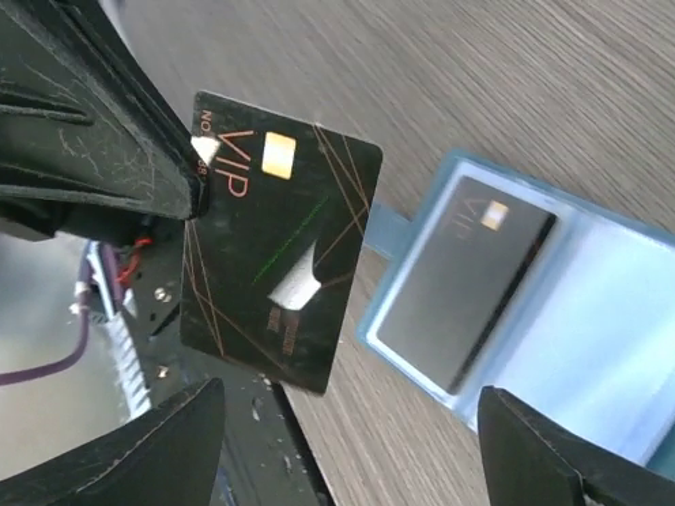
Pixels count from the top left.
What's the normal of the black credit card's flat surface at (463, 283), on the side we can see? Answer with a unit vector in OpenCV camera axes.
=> [-0.67, -0.26, -0.69]
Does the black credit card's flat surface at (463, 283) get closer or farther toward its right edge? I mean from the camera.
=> Closer.
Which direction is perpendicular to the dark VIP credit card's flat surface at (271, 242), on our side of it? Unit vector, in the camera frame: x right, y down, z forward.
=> [-0.31, 0.30, -0.90]
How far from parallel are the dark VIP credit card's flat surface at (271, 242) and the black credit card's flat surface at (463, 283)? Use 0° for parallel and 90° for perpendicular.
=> 41°.
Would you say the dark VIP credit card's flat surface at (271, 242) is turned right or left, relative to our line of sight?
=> Left.
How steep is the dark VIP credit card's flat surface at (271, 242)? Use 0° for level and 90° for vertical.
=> 40°.
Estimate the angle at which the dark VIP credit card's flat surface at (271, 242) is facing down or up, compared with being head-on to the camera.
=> Down by 19°.
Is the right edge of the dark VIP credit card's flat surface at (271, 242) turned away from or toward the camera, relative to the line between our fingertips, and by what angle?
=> Toward the camera by 16°.
